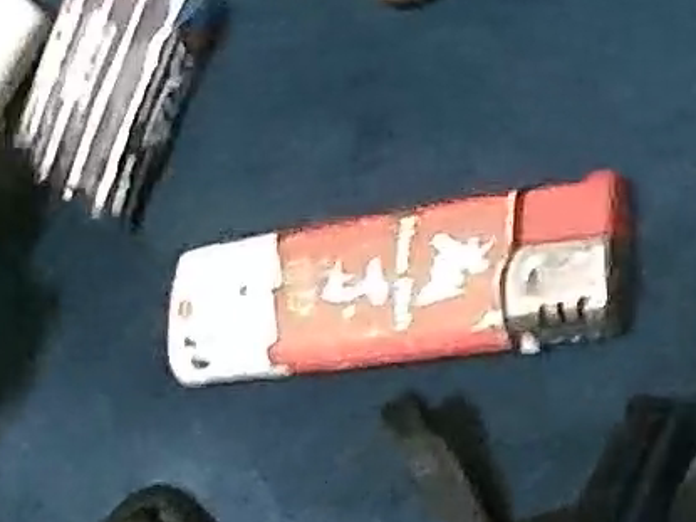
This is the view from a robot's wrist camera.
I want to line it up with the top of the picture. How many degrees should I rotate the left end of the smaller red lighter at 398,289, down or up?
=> Turn it up by 9 degrees.
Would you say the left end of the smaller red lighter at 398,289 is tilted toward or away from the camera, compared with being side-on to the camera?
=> Away from the camera.
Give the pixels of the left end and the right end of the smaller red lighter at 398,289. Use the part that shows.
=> 163,327 and 636,250
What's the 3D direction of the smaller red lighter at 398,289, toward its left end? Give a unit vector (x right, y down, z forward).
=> (-0.82, 0.15, 0.56)
